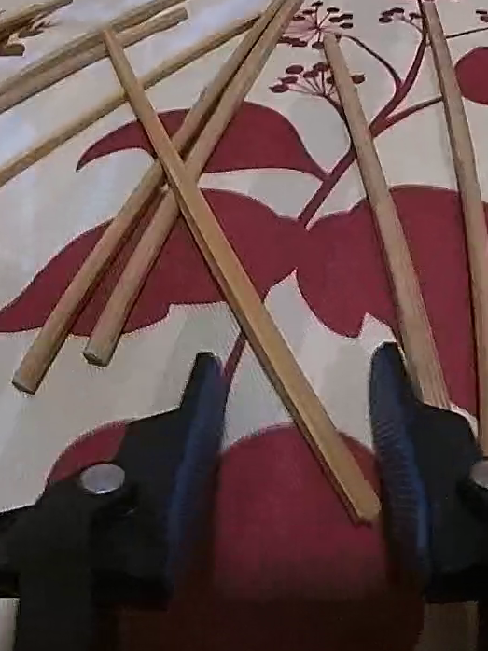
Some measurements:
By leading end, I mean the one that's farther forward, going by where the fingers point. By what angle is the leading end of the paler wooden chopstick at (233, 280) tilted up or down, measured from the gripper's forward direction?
30 deg up
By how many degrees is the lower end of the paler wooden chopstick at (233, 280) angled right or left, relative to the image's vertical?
29 deg right
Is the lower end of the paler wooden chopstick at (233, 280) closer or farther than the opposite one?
Closer
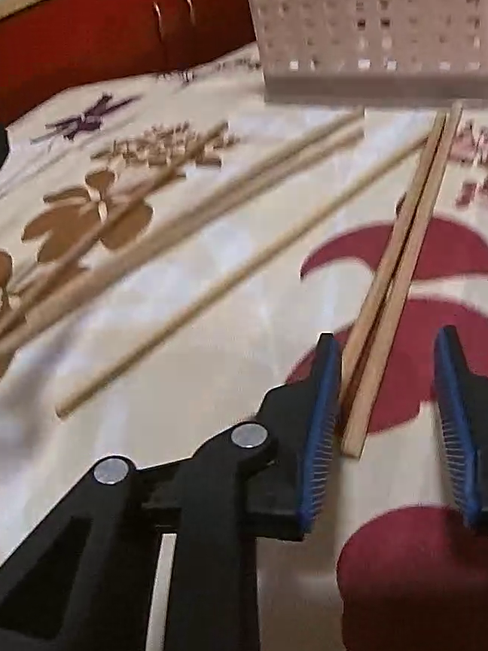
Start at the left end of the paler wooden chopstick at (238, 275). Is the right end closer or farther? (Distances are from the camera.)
Farther
